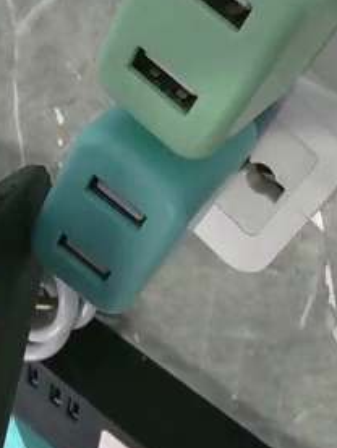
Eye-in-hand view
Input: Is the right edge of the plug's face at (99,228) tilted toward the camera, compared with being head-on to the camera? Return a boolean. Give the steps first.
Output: Normal (right, down, forward): (-0.47, 0.49, -0.73)
Result: True
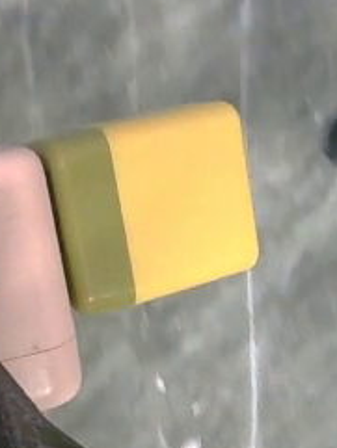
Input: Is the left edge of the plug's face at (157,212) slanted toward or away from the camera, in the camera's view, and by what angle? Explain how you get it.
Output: Normal (right, down, forward): (0.41, 0.13, -0.90)
Result: 24 degrees toward
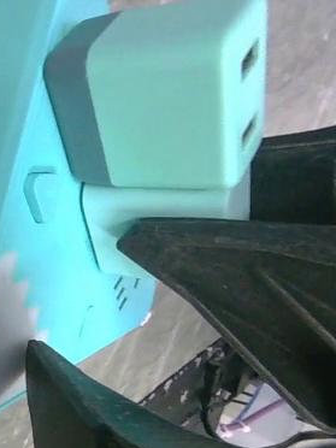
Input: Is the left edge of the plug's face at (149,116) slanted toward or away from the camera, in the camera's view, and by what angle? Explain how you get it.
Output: Normal (right, down, forward): (-0.28, 0.64, -0.72)
Result: 19 degrees away
